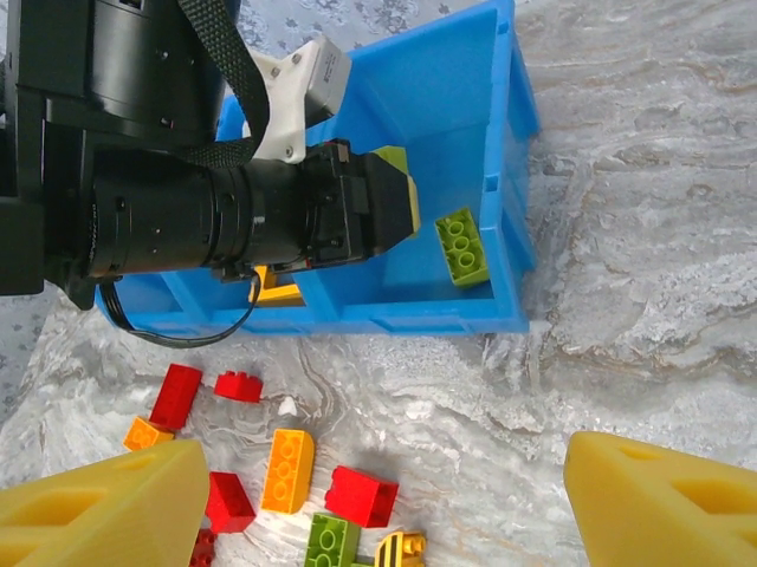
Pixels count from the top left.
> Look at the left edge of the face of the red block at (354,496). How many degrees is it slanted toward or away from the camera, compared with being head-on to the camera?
30° away
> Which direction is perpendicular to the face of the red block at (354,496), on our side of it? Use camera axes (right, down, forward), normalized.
x=-0.46, y=-0.41, z=-0.79
